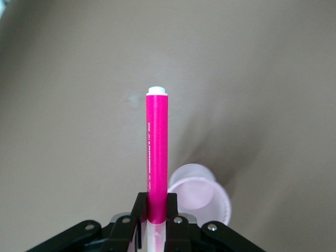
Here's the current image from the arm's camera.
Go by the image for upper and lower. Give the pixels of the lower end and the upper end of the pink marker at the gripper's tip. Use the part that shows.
(156, 251) and (157, 86)
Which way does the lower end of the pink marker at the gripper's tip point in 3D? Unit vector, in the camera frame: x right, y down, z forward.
x=-0.01, y=0.99, z=0.16
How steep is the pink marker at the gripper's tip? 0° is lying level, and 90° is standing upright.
6°
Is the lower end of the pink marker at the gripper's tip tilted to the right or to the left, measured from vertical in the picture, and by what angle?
0°
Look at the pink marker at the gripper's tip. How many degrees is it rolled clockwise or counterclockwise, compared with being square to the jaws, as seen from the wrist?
CW by 2°
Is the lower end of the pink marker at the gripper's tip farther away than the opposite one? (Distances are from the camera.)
yes
